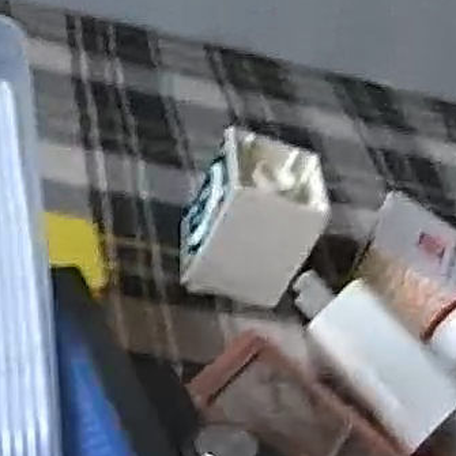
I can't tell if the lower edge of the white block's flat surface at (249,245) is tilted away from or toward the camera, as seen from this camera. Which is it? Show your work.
Normal (right, down, forward): [0.02, 0.58, -0.81]
Result: Away.
